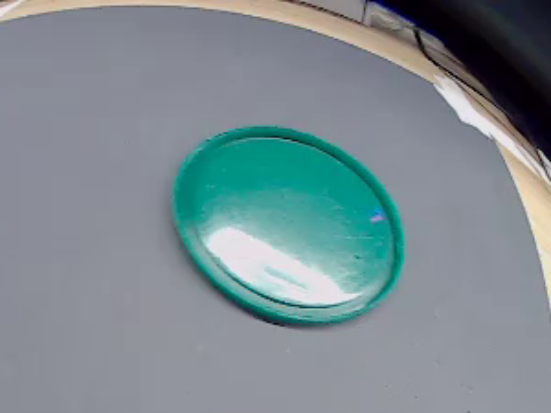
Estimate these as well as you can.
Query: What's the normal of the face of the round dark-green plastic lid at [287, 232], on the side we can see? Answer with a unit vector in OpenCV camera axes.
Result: [0.14, -0.50, -0.86]
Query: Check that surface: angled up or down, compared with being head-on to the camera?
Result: Up
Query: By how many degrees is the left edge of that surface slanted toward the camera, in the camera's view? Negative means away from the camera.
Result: 11
